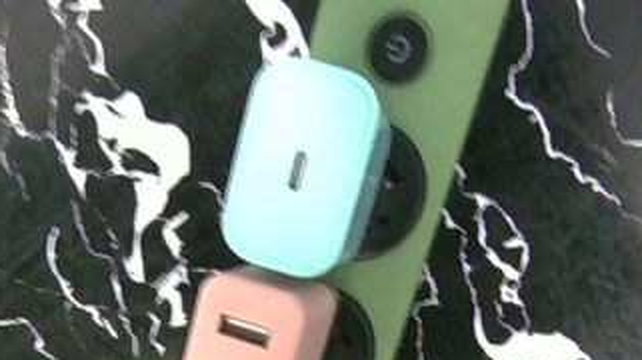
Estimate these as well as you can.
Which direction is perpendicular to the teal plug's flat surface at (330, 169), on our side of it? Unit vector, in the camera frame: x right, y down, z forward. x=-0.14, y=-0.06, z=-0.99
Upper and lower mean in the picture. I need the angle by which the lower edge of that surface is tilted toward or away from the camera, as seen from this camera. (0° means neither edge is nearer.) toward the camera by 4 deg
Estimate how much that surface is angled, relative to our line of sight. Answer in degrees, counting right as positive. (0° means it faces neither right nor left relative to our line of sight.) -8
